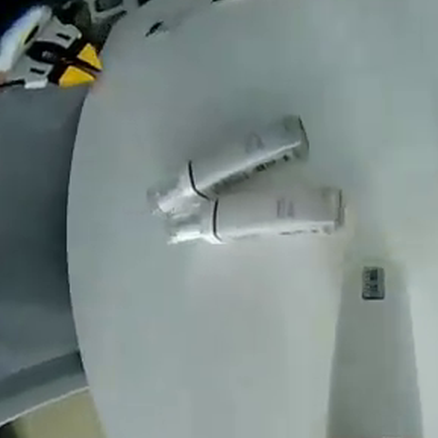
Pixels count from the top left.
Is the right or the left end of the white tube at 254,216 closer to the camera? right
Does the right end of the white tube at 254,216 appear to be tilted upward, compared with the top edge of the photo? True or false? true
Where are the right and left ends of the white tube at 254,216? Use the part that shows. 342,207 and 167,232
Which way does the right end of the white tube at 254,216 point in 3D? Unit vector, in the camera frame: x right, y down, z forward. x=0.89, y=-0.12, z=-0.44
